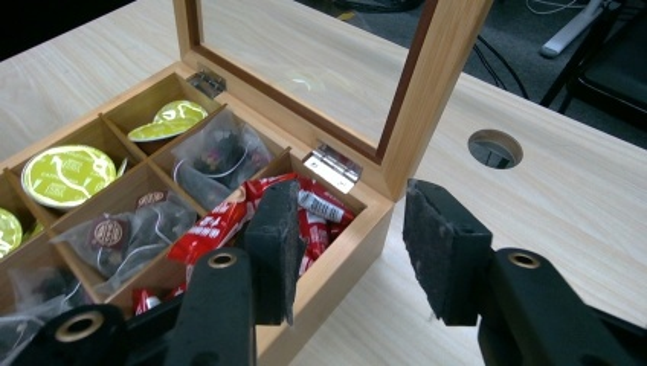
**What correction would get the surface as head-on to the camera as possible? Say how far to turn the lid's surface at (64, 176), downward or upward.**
turn it 35 degrees down

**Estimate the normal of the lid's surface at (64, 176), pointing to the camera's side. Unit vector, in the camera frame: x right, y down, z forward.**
(0.36, -0.54, -0.76)

